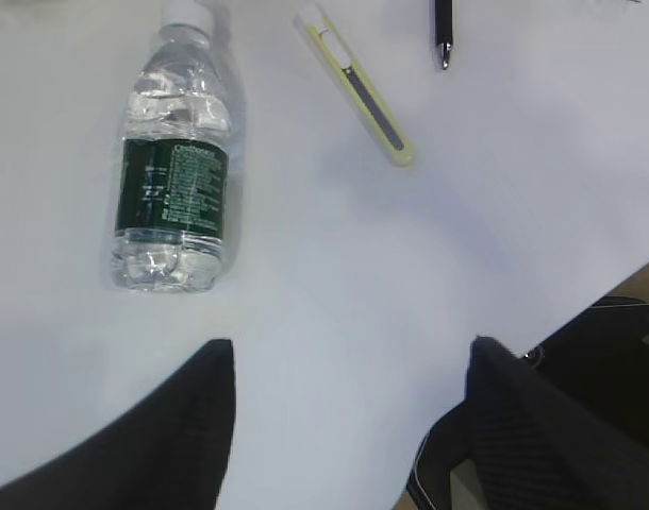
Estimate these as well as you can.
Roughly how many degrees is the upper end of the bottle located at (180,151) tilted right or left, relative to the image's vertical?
7° right.
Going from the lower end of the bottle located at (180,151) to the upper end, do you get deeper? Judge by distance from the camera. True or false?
True.
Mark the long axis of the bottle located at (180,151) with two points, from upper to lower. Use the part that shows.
(199,2) and (161,291)
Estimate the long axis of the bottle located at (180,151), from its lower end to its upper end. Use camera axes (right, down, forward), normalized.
[0.02, -0.94, 0.33]
